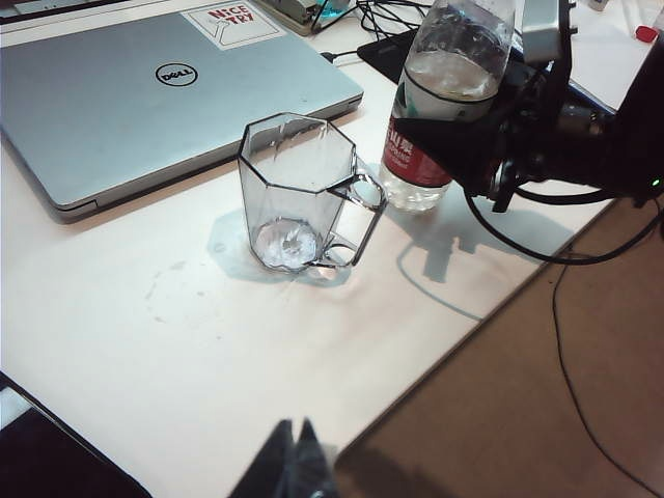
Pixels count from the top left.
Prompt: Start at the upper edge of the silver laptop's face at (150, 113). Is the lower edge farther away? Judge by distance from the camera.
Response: No.

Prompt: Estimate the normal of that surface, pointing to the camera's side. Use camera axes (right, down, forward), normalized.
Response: (0.16, -0.61, -0.77)

